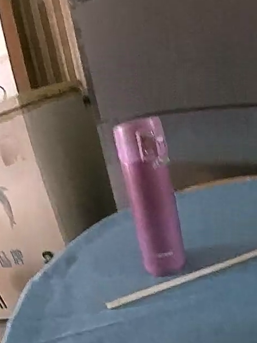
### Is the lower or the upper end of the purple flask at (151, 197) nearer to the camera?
upper

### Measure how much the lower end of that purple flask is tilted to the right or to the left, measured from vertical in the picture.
right by 14 deg

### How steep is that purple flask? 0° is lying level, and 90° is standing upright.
87 deg

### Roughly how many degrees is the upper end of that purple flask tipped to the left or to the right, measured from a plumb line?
left by 3 deg

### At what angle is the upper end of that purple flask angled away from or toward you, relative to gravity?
toward by 1 deg

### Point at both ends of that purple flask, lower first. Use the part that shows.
(170, 275) and (132, 120)

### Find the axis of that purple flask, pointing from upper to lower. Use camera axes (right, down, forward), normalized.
(0.25, 0.92, 0.30)

